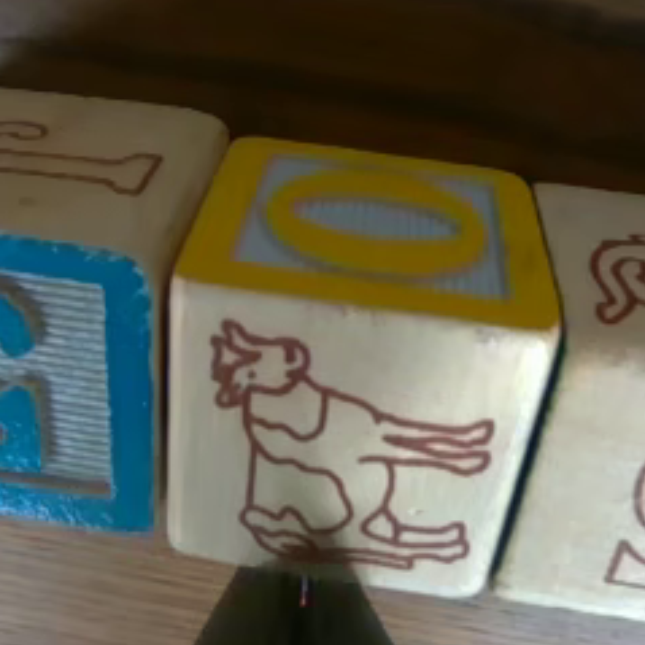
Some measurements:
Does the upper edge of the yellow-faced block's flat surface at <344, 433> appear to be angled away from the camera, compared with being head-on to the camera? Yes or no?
No
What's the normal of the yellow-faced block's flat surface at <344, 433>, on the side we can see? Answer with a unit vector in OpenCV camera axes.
[-0.11, 0.53, -0.84]
